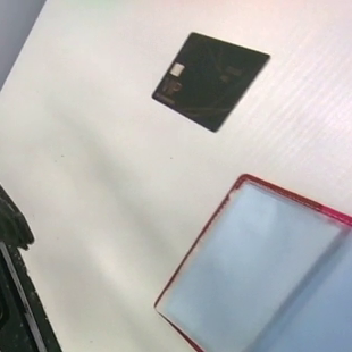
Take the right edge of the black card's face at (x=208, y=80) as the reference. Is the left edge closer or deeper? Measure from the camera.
Deeper
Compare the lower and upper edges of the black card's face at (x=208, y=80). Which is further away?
The upper edge
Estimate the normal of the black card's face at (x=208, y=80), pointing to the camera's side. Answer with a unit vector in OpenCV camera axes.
[-0.64, -0.35, -0.69]
